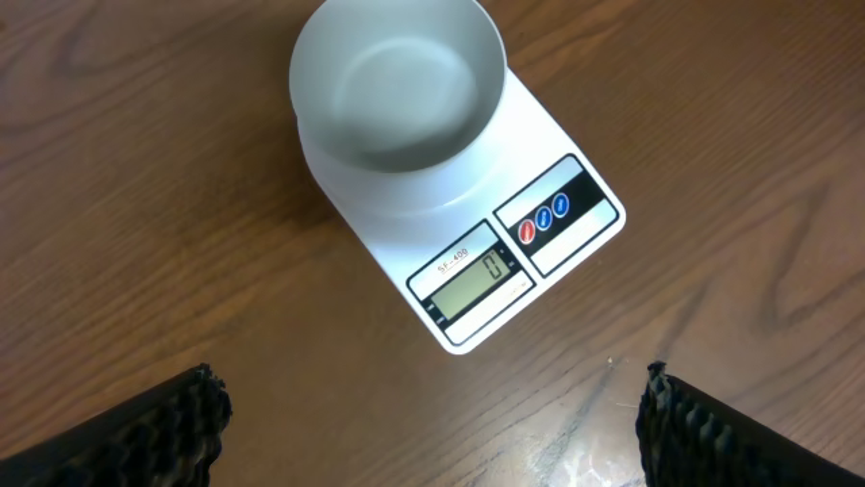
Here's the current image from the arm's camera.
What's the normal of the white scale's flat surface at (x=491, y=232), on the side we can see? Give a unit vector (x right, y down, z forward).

x=0.02, y=-0.07, z=-1.00

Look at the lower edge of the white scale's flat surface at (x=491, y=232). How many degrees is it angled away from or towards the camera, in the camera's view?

Towards the camera by 5°

